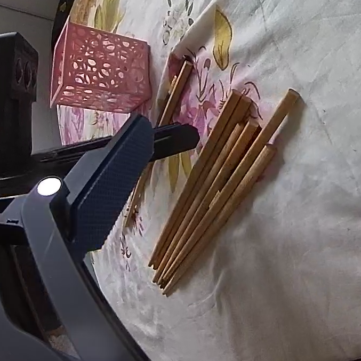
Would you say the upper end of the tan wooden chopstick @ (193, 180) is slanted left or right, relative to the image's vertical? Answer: right
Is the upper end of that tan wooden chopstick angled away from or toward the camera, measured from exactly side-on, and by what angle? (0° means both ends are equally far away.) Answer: toward the camera by 43 degrees
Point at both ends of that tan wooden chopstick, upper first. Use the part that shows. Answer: (237, 92) and (151, 266)
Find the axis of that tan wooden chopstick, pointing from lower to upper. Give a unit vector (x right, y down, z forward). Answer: x=0.33, y=-0.69, z=-0.64
